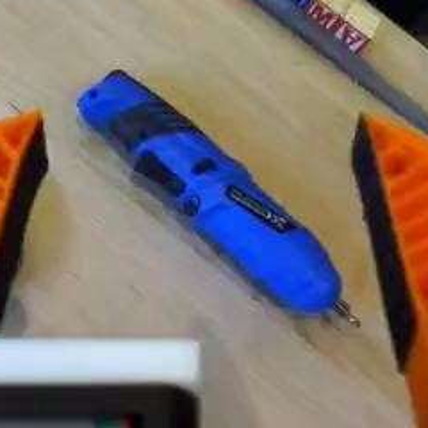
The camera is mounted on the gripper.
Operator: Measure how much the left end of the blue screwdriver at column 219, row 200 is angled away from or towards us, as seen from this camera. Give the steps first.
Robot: Ends: left column 93, row 82; right column 355, row 327
Axis, right to left (right, down, forward): x=-0.73, y=-0.68, z=0.03
Result: away by 2°
